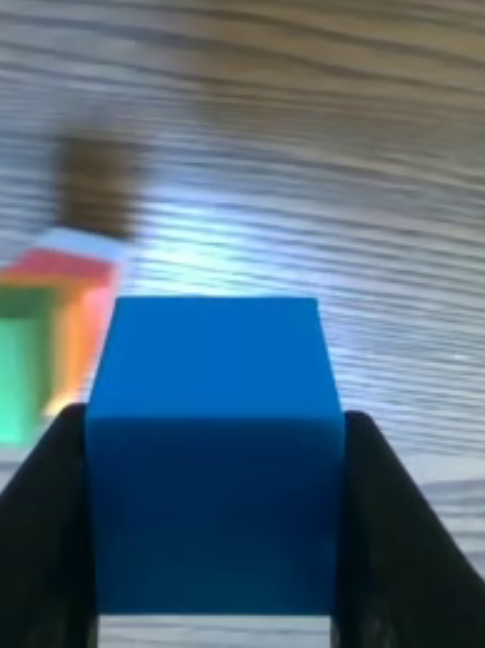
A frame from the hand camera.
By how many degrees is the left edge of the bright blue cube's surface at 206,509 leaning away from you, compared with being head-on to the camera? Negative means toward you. 0
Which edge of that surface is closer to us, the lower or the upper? The upper edge
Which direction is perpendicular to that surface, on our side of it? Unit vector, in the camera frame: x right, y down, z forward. x=0.04, y=0.35, z=-0.94
